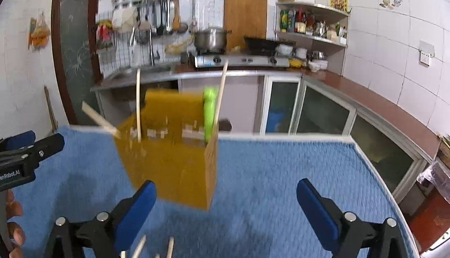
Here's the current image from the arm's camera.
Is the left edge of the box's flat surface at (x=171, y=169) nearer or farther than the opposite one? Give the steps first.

Normal (right, down, forward): (-0.17, 0.50, -0.85)
Result: Farther.

